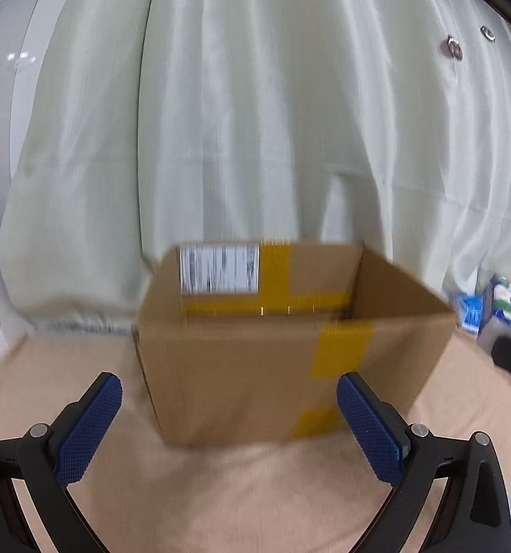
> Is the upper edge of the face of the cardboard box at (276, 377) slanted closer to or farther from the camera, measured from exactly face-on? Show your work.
Normal (right, down, forward): [0.15, 0.39, -0.91]
Result: Closer
